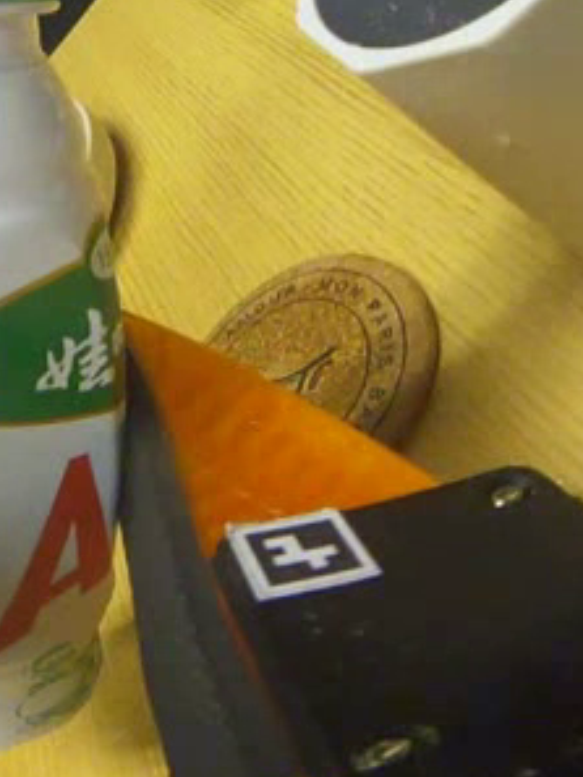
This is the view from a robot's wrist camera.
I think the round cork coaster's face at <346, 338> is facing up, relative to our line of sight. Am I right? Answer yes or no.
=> yes
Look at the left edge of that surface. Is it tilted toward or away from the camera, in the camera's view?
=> away from the camera
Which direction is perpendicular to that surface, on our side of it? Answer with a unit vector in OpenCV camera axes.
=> [-0.57, -0.33, -0.75]
